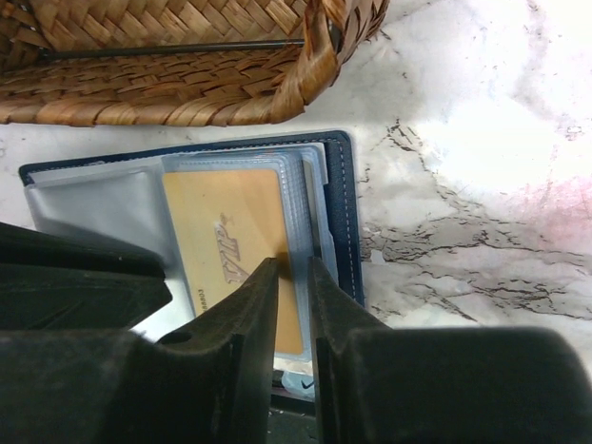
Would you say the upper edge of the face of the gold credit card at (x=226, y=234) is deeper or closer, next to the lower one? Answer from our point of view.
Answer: closer
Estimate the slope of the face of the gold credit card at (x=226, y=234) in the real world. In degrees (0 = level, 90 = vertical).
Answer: 3°
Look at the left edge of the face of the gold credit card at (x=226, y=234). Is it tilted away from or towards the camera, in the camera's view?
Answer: away
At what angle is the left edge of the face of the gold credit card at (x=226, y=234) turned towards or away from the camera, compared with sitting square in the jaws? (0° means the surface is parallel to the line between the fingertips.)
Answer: away by 20°
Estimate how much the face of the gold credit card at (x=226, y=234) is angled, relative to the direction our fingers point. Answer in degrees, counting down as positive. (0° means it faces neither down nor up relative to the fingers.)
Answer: -28
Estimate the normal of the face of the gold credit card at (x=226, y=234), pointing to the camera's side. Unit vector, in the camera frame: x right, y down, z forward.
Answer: x=-0.36, y=0.37, z=-0.86
